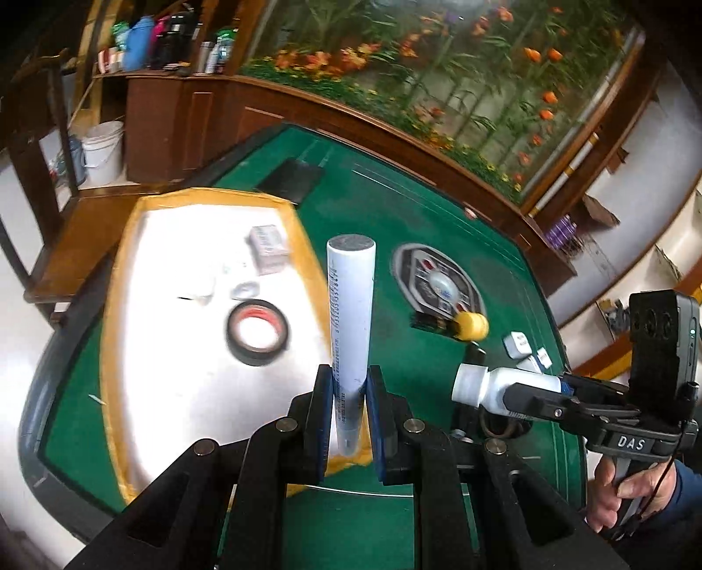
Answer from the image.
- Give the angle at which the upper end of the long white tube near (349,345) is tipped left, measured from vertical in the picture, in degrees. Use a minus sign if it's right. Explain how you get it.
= Ends: upper (348,234); lower (349,456)
Result: 0
